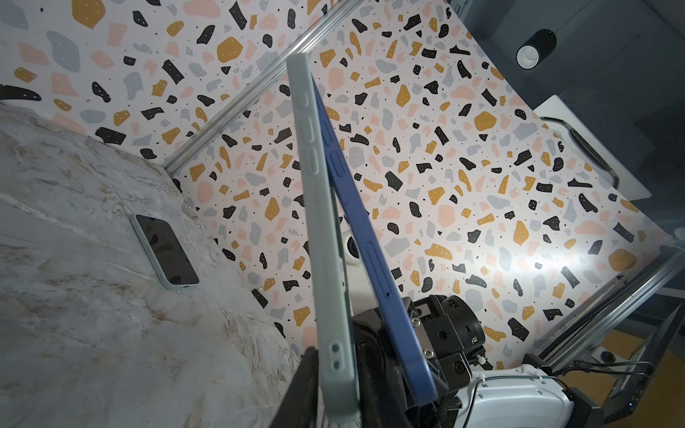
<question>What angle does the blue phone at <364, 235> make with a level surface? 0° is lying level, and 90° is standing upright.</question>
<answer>18 deg</answer>
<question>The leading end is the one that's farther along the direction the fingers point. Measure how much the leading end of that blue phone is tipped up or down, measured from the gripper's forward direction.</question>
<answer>49 deg up</answer>
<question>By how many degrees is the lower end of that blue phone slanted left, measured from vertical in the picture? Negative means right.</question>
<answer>-20</answer>
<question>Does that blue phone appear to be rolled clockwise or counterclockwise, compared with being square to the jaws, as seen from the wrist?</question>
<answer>counterclockwise</answer>
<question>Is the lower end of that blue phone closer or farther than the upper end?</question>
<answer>closer</answer>
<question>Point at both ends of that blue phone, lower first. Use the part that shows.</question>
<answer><427, 403> and <308, 85></answer>
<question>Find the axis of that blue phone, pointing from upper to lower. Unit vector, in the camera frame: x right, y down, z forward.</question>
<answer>x=0.35, y=0.90, z=-0.26</answer>
